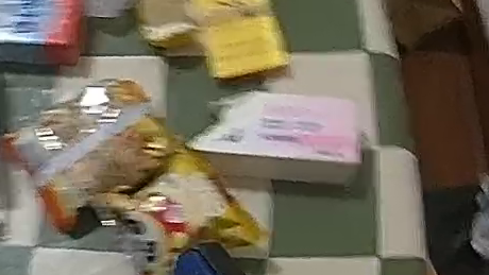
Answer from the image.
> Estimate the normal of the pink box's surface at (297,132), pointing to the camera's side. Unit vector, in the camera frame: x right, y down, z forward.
x=0.04, y=-0.36, z=-0.93
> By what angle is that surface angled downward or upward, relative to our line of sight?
22° up
